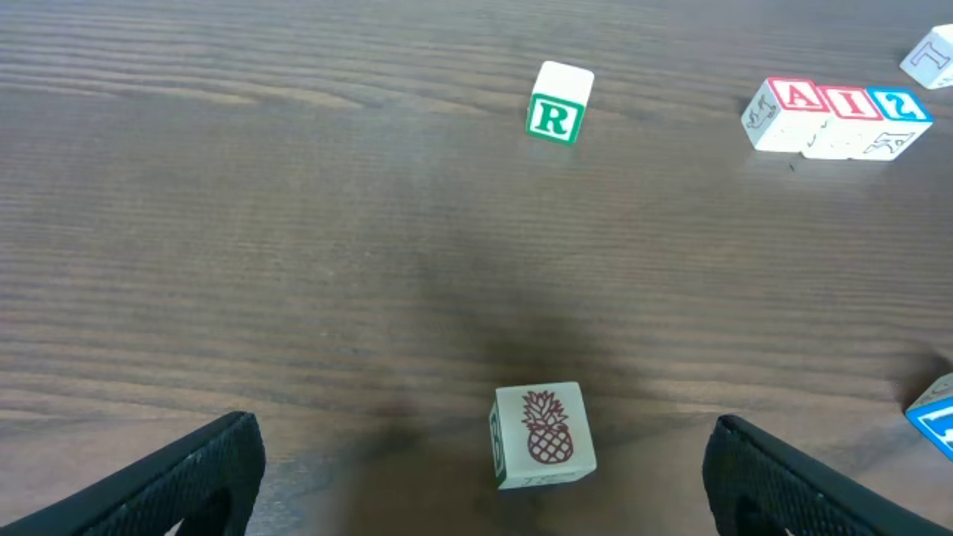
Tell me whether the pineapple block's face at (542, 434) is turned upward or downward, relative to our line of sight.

up

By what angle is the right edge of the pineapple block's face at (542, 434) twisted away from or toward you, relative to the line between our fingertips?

4 degrees away

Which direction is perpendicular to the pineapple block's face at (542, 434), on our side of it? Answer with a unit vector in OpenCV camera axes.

x=0.07, y=-0.51, z=-0.86

